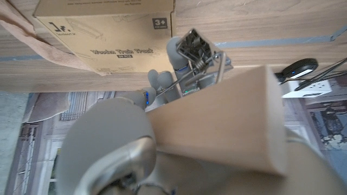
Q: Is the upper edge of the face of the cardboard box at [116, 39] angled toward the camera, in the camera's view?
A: Yes.
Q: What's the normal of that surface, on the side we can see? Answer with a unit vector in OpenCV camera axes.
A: x=0.00, y=0.93, z=-0.36
